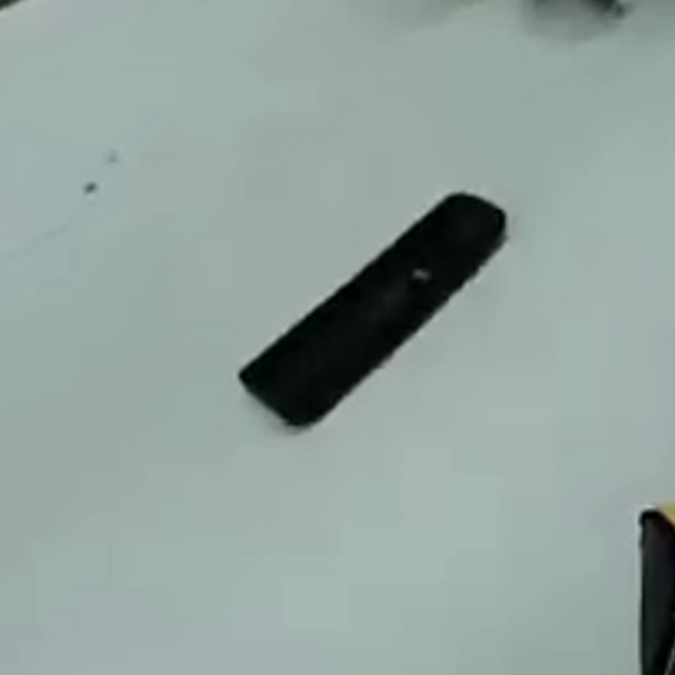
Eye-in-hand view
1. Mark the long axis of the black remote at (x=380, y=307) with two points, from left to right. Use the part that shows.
(x=265, y=409) and (x=491, y=200)
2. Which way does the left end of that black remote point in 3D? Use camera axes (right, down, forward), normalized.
[-0.70, 0.63, -0.35]
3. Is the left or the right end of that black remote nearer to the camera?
the left end
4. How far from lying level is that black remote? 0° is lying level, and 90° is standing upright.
1°
